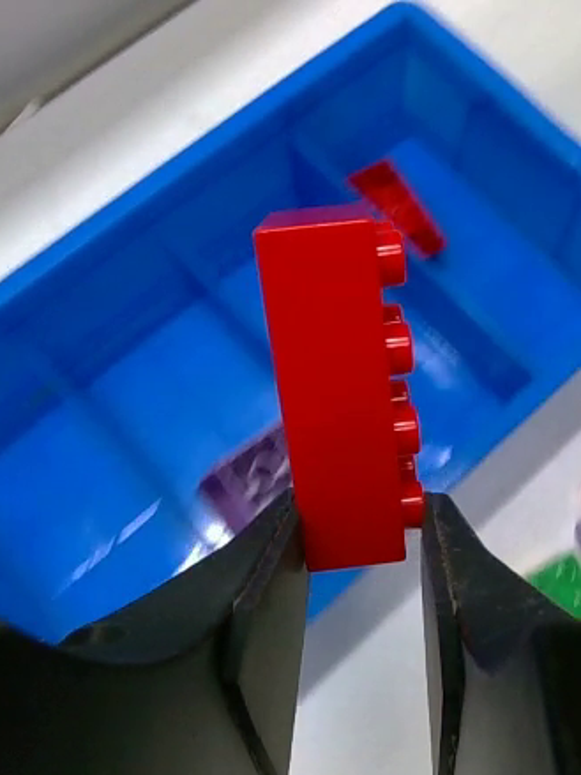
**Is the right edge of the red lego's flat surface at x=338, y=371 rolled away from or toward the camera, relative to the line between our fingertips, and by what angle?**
away from the camera by 6°

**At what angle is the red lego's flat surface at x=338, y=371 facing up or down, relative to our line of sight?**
down by 18°

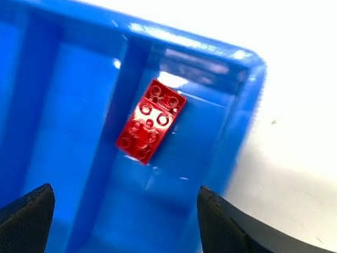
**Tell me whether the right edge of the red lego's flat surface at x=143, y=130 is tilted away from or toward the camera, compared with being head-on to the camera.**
toward the camera

